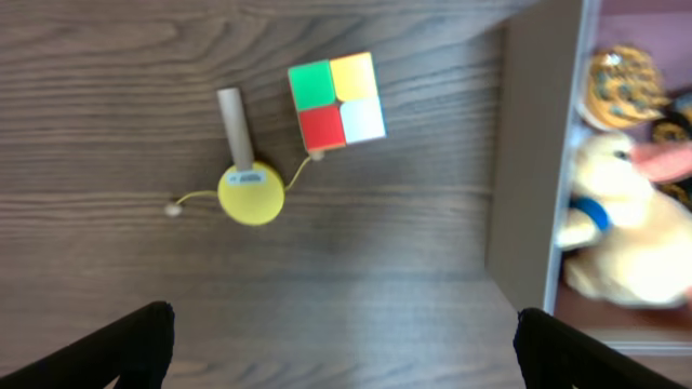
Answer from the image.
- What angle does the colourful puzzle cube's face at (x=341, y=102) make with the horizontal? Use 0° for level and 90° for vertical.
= 0 degrees
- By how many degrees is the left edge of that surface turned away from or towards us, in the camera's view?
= 3 degrees away
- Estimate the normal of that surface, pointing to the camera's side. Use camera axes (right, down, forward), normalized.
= x=-0.04, y=0.26, z=-0.97
